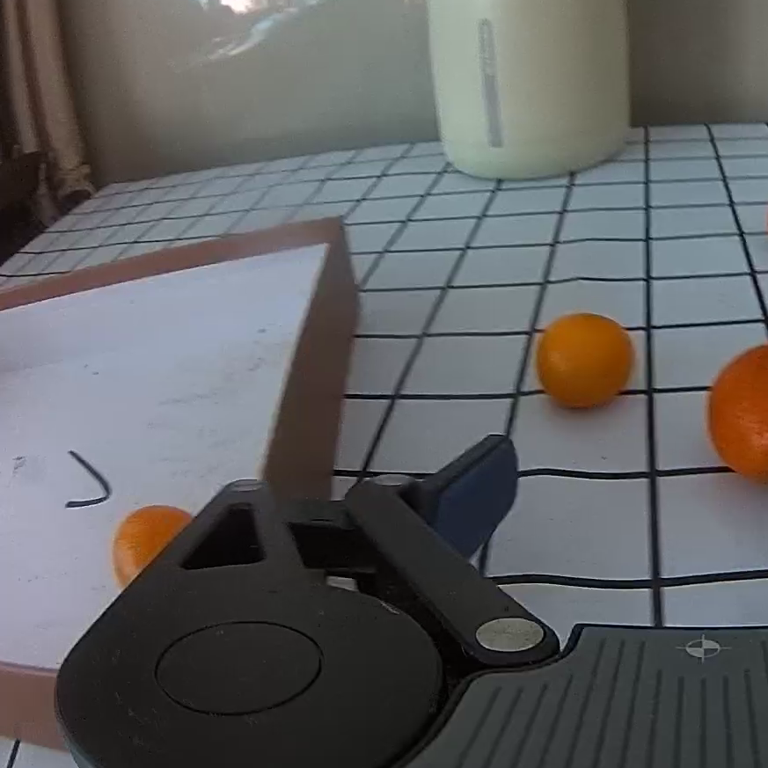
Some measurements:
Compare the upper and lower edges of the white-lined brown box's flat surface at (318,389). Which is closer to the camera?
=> The lower edge.
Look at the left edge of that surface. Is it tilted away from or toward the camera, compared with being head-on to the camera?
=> Toward the camera.
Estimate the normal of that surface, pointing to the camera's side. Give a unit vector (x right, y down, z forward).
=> (0.98, -0.12, -0.17)
